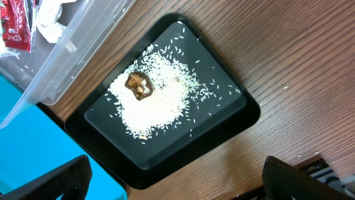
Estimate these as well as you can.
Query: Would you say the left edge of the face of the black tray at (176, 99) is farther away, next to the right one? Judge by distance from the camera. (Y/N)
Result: Y
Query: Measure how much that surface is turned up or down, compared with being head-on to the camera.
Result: 24° down
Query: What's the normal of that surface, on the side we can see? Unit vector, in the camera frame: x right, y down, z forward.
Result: x=-0.13, y=0.40, z=-0.91
